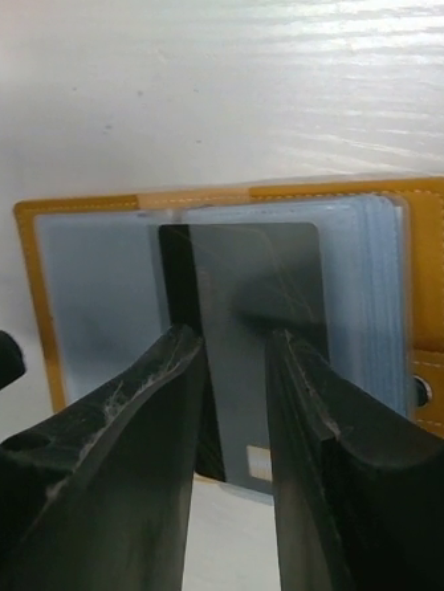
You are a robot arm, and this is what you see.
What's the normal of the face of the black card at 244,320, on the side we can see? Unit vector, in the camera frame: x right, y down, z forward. [-0.52, 0.26, -0.81]
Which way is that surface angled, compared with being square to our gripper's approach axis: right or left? Left
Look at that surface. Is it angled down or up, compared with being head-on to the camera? Down
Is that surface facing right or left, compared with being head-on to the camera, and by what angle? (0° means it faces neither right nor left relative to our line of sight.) Left by 31 deg
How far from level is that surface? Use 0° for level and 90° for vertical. 1 deg
